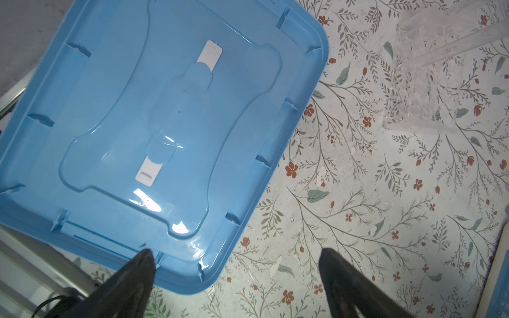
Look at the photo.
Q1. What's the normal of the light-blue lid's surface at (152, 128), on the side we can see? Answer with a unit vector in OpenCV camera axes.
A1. x=0.26, y=0.08, z=-0.96

